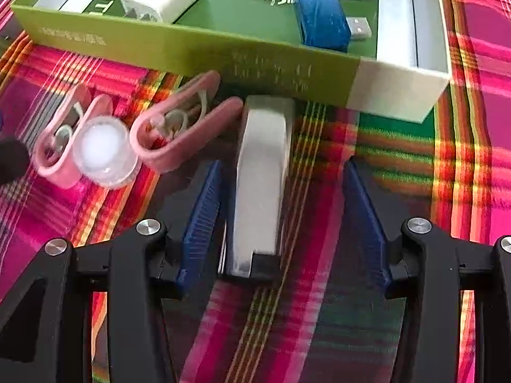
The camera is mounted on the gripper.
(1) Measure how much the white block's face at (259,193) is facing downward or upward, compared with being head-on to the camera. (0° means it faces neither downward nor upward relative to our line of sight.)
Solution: 14 degrees up
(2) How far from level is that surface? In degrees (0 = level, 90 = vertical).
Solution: 3 degrees
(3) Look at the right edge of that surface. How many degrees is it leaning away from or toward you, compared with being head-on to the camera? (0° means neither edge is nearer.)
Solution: 2 degrees toward
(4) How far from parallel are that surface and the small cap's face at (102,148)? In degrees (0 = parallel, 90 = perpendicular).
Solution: 1 degree
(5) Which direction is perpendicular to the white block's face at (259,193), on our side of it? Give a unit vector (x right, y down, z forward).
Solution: [-0.04, -0.25, -0.97]
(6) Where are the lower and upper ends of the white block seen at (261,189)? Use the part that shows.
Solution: (247,281) and (275,96)
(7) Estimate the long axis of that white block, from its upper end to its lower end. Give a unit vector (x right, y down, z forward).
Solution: [-0.15, 0.96, -0.25]
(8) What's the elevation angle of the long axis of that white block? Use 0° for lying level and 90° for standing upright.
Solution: 2 degrees
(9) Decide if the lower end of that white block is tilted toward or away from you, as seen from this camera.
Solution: toward
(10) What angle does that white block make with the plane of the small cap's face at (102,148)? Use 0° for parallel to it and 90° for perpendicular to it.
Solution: 2 degrees
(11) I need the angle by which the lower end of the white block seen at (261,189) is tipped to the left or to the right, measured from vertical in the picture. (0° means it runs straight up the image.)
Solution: 9 degrees left
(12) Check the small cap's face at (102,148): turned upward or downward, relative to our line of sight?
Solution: up
